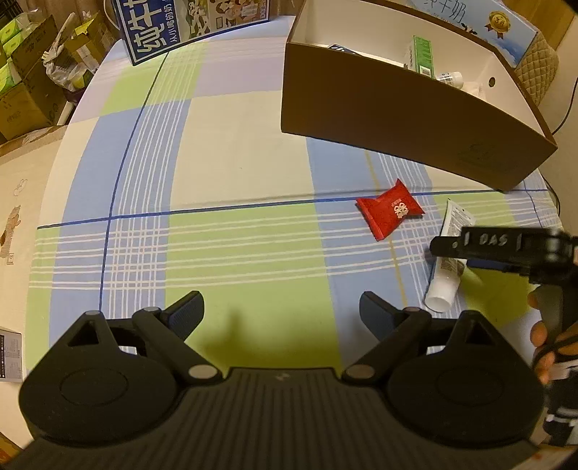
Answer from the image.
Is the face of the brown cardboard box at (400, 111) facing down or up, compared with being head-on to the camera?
down

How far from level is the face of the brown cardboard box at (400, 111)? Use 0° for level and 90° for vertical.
89°

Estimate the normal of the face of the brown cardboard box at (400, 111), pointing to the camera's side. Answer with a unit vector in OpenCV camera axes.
(-0.17, 0.92, -0.36)

